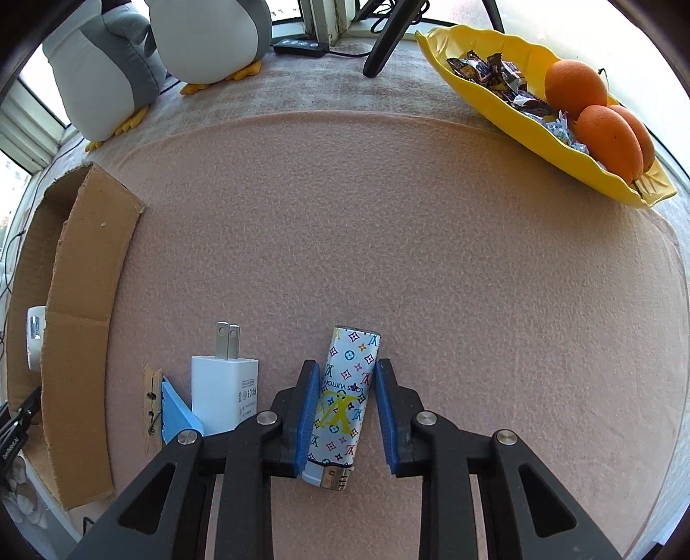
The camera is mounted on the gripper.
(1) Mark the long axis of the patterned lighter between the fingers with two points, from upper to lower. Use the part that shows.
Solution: (358, 329) and (325, 488)
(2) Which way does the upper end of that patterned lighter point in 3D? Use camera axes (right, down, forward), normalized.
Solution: x=0.19, y=-0.94, z=0.28
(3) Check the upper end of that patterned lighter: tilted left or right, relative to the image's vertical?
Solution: Right.
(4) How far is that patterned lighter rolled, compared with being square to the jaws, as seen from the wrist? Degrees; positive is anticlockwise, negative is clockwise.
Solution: -12
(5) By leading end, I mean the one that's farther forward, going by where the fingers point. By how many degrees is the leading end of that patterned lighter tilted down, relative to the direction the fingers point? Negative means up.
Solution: -63
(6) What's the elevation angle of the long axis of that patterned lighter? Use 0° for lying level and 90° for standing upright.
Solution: 1°.
